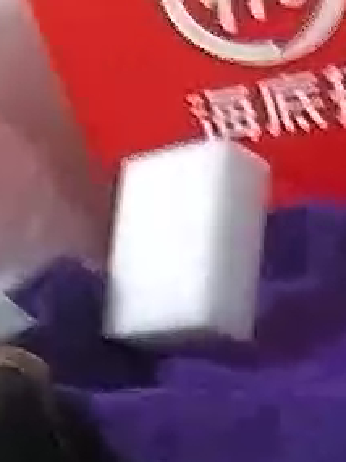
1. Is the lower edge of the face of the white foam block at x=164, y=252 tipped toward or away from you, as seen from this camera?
toward me
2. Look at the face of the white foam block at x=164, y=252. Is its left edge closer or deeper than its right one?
deeper
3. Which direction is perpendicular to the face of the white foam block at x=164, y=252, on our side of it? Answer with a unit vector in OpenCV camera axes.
(-0.61, -0.29, -0.74)
